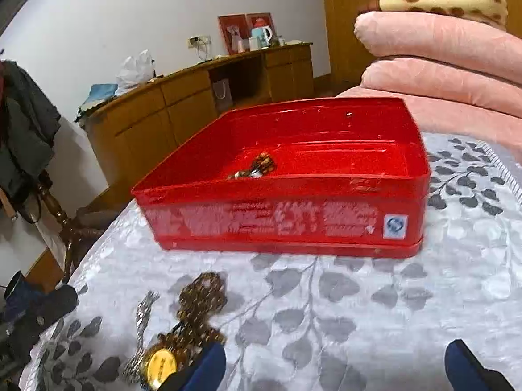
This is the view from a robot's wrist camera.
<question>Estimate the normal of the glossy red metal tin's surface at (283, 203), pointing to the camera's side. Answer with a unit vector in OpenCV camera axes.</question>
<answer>(-0.33, 0.53, -0.78)</answer>
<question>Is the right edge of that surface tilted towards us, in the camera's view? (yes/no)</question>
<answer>yes</answer>
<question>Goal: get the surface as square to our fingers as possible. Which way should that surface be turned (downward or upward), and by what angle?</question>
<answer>turn it up by 33 deg</answer>
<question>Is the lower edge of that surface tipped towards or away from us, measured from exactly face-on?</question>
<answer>away</answer>
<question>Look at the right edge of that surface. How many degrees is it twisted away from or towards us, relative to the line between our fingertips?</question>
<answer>towards by 7 deg</answer>
